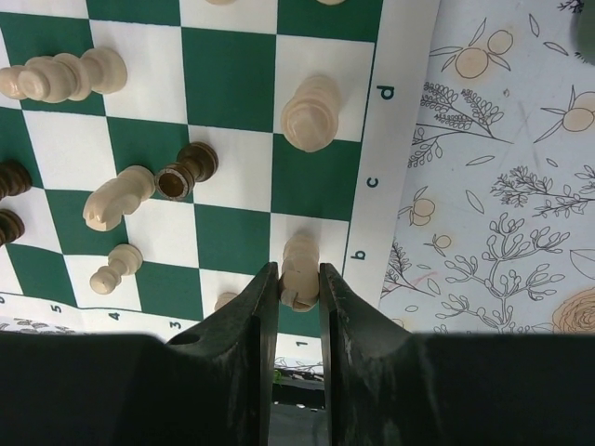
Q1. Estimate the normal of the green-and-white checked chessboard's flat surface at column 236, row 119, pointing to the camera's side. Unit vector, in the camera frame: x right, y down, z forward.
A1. [-0.11, 0.45, -0.88]

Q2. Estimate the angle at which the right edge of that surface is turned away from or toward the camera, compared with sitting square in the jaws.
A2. toward by 6 deg

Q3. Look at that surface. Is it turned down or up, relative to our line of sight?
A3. down

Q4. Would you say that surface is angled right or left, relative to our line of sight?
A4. left

